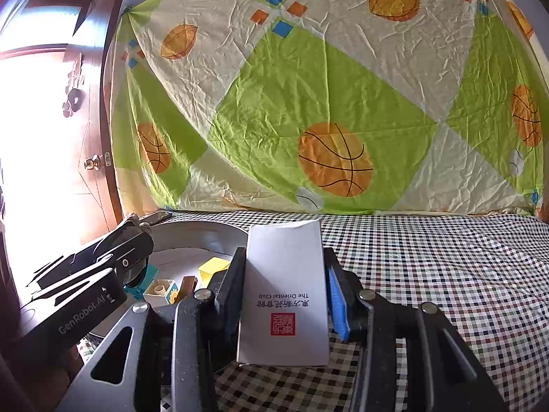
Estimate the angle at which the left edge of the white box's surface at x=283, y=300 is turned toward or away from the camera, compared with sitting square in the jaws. 7° away.
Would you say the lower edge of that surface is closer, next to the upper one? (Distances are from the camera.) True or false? True.
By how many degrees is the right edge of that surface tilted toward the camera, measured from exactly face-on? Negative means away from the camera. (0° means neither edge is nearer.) 7
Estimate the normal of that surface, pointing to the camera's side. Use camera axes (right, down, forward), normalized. x=-0.15, y=-0.61, z=-0.78
